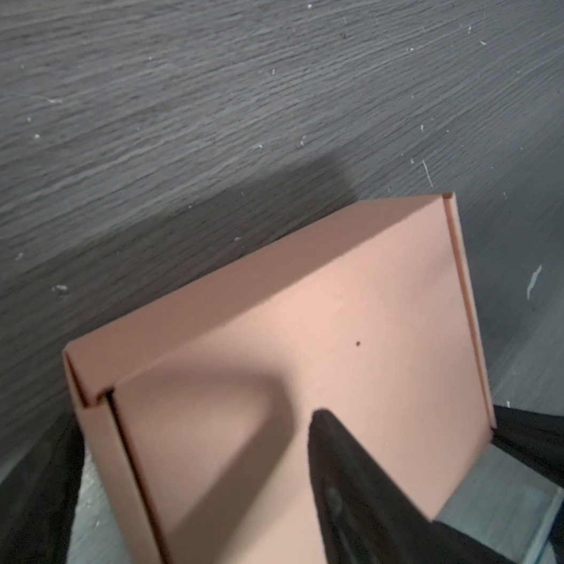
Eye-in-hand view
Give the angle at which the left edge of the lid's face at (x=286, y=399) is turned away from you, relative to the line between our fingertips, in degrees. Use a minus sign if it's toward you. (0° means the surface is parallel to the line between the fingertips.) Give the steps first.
Normal (right, down, forward): [0.67, 0.08, -0.74]
Line between the fingertips: [0.97, -0.02, 0.25]
Result: -27
